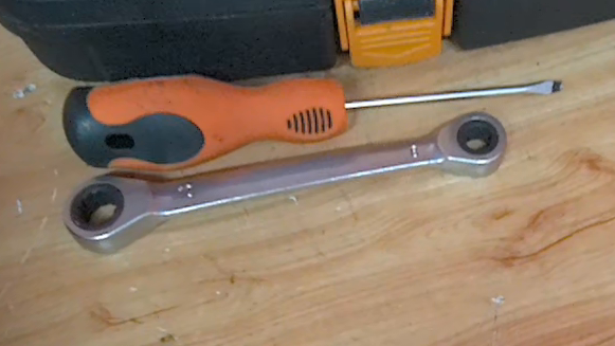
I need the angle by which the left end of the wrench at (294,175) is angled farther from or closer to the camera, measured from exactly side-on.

farther by 2 degrees

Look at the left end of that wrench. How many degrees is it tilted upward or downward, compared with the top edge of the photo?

down by 11 degrees

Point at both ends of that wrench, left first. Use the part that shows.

(64,219) and (505,136)

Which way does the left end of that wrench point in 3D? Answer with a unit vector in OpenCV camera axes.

[-0.98, 0.19, 0.02]

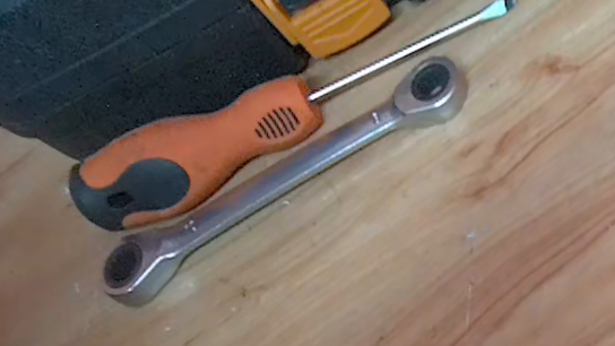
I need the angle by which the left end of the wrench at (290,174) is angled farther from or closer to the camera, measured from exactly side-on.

farther by 20 degrees

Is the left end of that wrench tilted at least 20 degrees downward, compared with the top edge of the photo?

yes

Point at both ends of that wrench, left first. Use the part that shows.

(100,283) and (462,74)

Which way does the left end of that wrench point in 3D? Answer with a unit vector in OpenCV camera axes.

[-0.82, 0.49, 0.31]

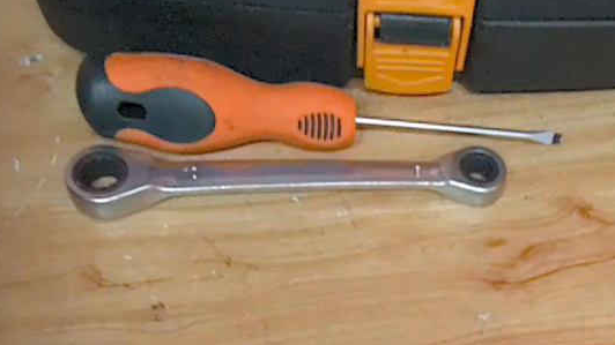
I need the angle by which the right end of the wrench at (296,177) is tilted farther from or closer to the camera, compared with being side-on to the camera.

farther by 1 degree

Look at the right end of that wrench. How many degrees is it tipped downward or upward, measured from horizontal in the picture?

up by 1 degree

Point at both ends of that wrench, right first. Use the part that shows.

(505,174) and (65,181)

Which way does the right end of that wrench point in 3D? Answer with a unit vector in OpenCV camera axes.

[1.00, -0.05, 0.03]

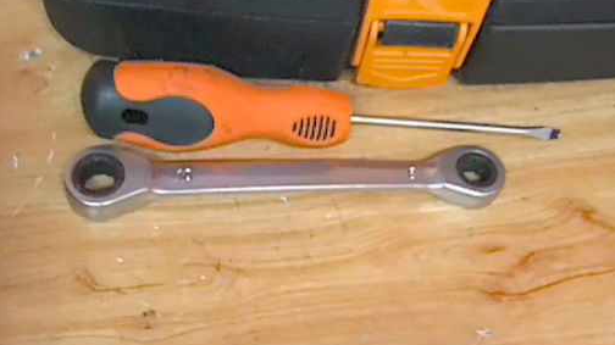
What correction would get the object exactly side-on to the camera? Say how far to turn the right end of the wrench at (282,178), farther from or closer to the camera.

turn it closer to the camera by 9 degrees

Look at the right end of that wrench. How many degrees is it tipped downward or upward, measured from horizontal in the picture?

up by 1 degree

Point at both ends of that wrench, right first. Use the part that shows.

(505,175) and (64,180)

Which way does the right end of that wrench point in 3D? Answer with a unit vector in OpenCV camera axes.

[0.99, 0.00, 0.17]

